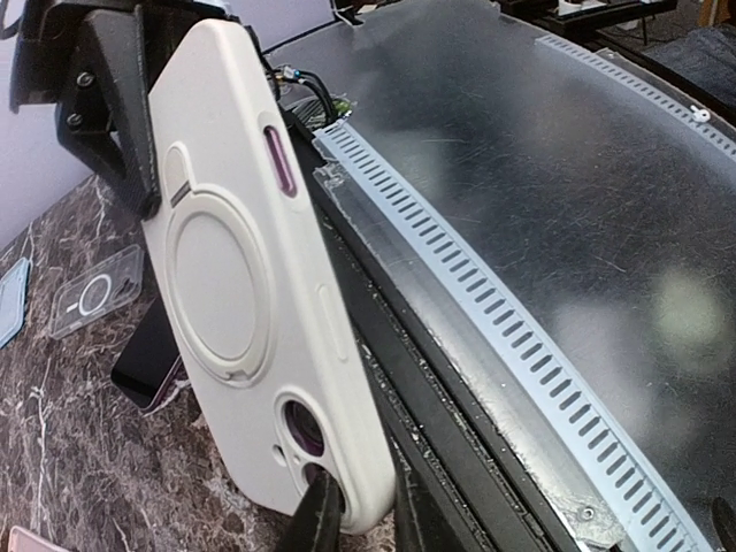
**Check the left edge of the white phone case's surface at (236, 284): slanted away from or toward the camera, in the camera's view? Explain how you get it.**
Normal (right, down, forward): (-0.56, 0.20, -0.80)
Result: away from the camera

